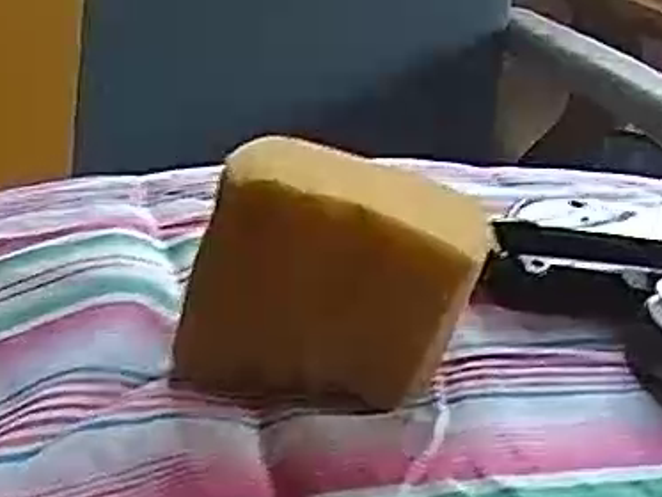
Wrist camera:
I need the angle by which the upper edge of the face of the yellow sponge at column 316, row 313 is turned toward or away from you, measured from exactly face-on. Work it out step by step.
Normal (right, down, forward): [-0.13, 0.33, -0.94]
Result: 23° toward
